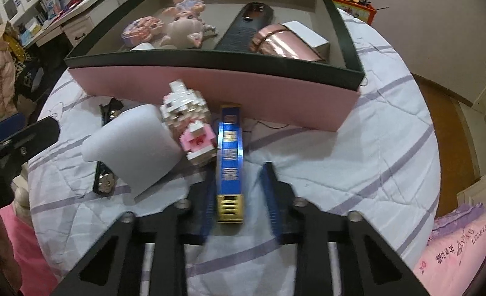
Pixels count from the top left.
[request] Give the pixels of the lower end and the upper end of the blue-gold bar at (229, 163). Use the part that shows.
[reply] (229, 222) and (230, 104)
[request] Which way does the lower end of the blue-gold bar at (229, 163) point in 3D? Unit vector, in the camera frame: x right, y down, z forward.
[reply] x=0.02, y=0.93, z=-0.36
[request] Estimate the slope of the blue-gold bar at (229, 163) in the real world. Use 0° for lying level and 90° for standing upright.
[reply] 3°
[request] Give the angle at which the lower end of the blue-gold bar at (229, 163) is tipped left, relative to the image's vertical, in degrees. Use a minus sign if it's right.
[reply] 1
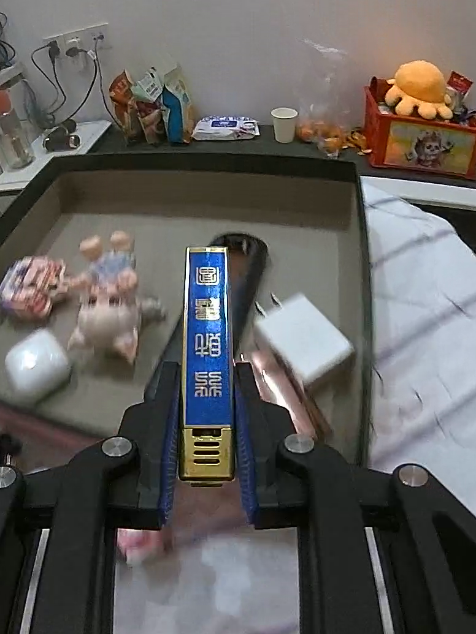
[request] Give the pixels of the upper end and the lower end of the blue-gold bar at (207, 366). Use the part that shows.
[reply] (208, 247) and (206, 484)
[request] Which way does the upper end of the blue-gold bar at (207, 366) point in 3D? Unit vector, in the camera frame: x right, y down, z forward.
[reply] x=-0.04, y=-0.86, z=0.51
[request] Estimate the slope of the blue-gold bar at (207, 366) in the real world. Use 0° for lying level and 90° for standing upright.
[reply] 5°
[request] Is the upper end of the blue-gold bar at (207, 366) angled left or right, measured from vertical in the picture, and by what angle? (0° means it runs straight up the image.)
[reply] 1° right
